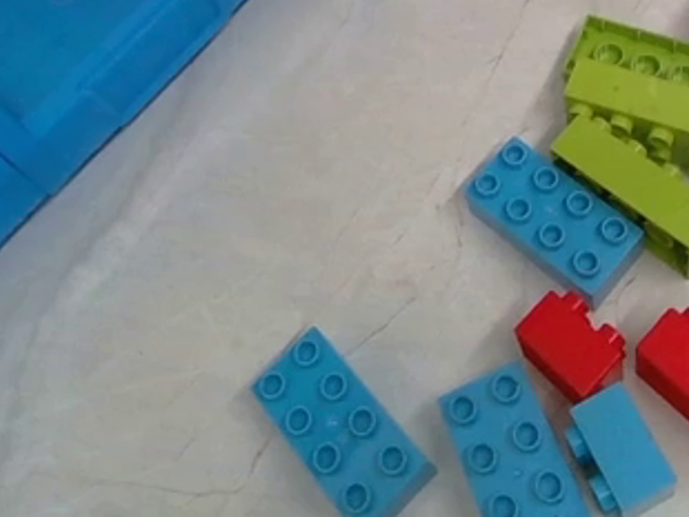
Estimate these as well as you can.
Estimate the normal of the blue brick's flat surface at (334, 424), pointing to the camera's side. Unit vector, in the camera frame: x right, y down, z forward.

[-0.26, -0.33, -0.91]

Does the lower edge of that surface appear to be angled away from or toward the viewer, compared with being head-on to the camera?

toward

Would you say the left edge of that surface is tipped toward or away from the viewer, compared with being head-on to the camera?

away

